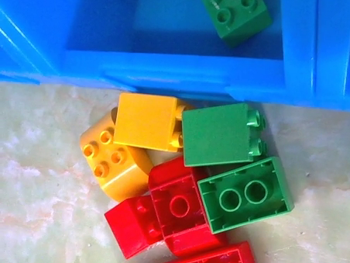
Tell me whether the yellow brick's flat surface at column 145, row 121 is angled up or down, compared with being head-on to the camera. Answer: Up
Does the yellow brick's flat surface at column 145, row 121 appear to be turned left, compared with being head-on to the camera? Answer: Yes
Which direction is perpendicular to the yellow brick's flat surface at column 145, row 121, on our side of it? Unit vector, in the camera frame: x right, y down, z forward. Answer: [-0.49, -0.11, -0.87]
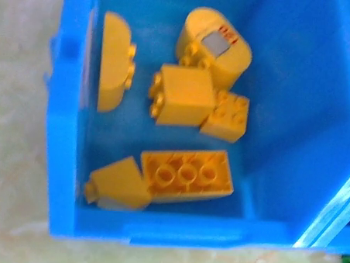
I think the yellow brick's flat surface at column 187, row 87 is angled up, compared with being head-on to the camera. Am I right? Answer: Yes
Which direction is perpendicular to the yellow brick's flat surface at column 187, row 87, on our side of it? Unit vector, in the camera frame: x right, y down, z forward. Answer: [0.30, -0.41, -0.86]
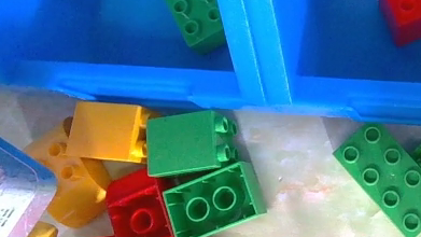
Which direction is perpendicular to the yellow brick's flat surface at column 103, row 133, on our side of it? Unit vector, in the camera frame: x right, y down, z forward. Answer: [-0.37, -0.17, -0.91]
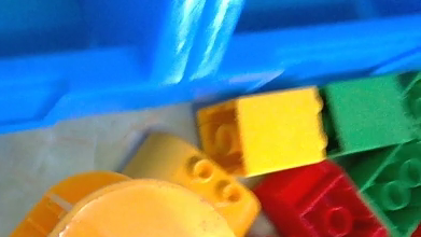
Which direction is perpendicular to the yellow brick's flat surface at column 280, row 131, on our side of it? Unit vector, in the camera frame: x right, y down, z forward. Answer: [0.48, -0.26, -0.84]
